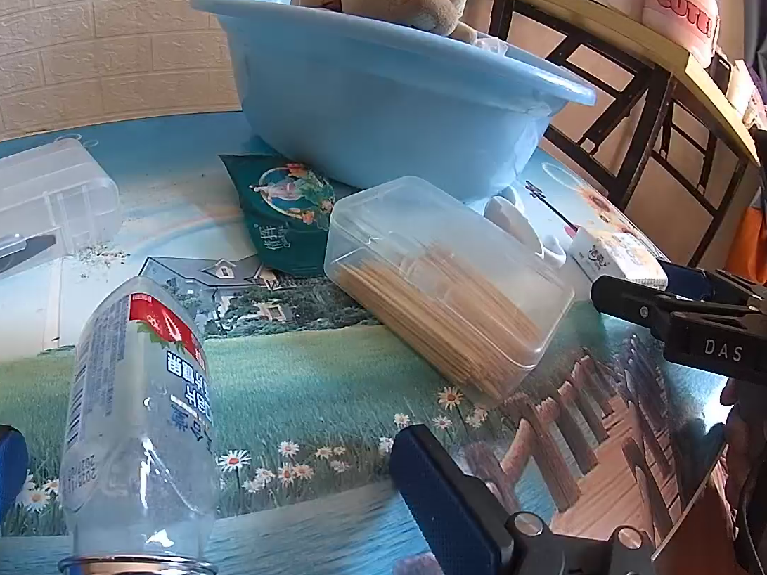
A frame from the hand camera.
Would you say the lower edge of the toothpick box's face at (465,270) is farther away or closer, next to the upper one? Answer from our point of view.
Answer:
closer
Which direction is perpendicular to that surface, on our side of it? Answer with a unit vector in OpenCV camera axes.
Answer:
(0.30, -0.71, -0.64)
